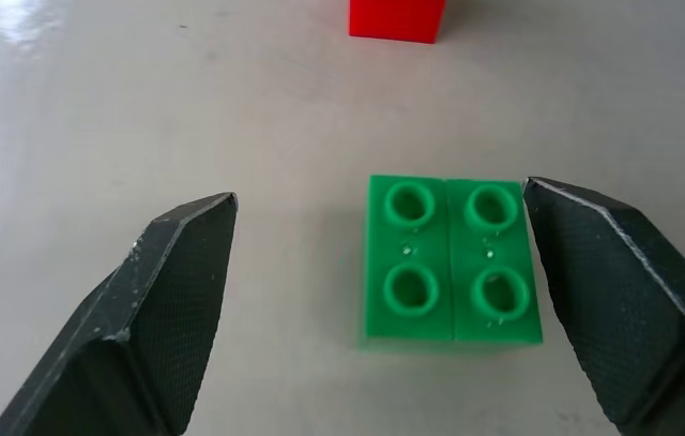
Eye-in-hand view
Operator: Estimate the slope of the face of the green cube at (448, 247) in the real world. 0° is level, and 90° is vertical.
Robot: 1°
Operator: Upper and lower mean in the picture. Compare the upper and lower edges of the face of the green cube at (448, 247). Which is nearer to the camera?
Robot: lower
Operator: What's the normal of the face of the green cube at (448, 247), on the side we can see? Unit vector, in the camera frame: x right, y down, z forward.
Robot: x=-0.03, y=-0.33, z=-0.94
